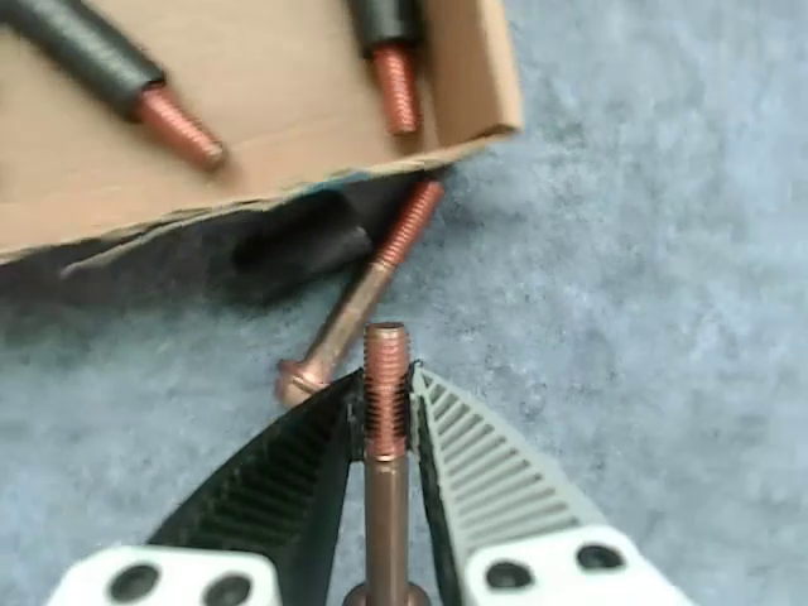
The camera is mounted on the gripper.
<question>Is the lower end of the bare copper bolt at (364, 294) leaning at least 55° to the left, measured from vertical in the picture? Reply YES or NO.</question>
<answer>NO</answer>
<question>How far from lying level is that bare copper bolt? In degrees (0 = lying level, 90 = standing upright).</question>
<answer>7°</answer>
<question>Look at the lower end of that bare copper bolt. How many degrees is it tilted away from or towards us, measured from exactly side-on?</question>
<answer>3° towards</answer>
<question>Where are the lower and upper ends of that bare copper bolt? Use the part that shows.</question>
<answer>(288, 406) and (439, 182)</answer>
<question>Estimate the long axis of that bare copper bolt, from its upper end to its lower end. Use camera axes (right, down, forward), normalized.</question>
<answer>x=-0.55, y=0.83, z=-0.07</answer>
